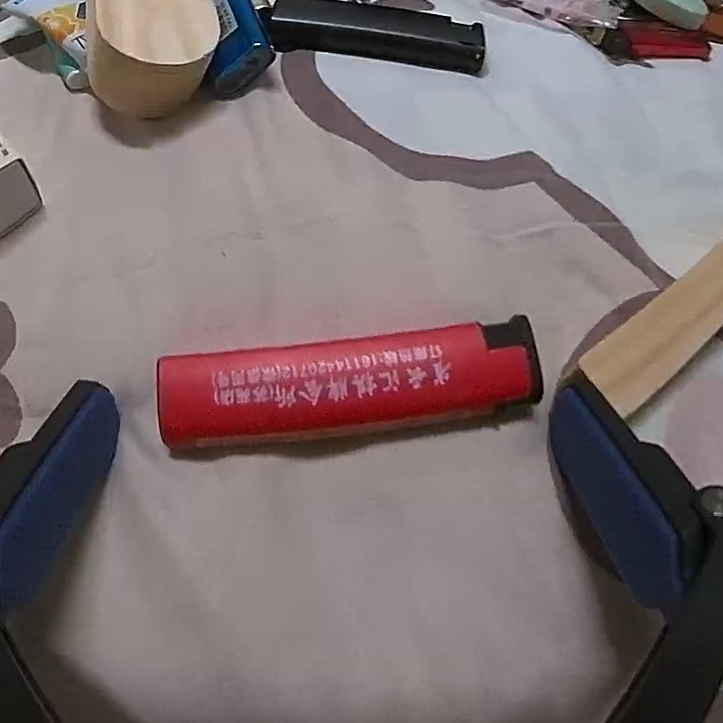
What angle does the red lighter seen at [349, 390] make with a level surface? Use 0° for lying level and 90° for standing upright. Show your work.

Ends: right [540, 358]; left [156, 408]
Axis, left to right (right, down, forward): [0.99, -0.13, 0.11]
Up: [0.10, -0.41, -0.91]
Result: 3°

